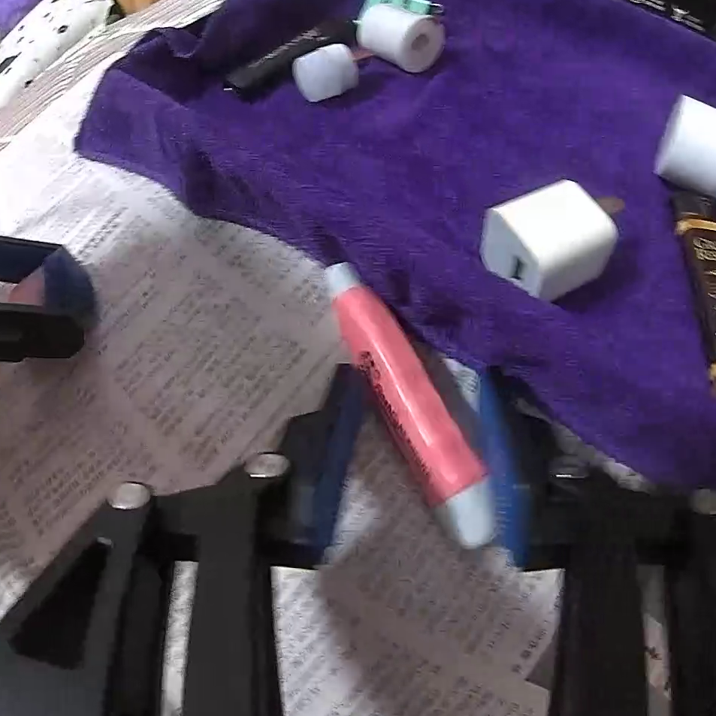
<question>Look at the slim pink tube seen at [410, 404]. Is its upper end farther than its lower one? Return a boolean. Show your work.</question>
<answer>Ends: upper [335, 264]; lower [491, 541]
Axis, lower to upper (right, down, forward): x=-0.41, y=-0.82, z=0.39
Result: true</answer>
